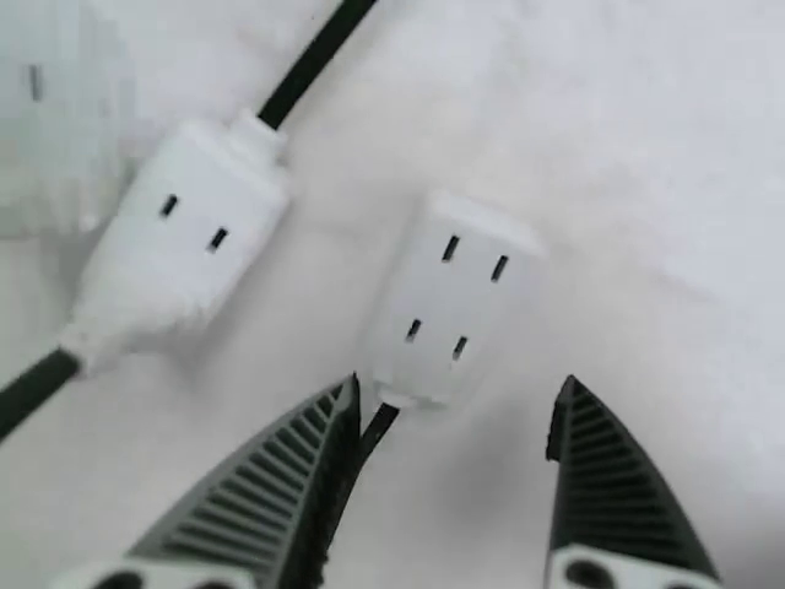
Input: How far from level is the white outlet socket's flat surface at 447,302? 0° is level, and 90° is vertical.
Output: 1 degree
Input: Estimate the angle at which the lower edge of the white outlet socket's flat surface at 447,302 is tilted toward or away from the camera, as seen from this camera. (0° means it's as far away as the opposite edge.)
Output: Away by 30 degrees
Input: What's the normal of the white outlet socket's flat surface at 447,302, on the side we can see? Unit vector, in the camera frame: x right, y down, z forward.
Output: [0.02, 0.49, -0.87]
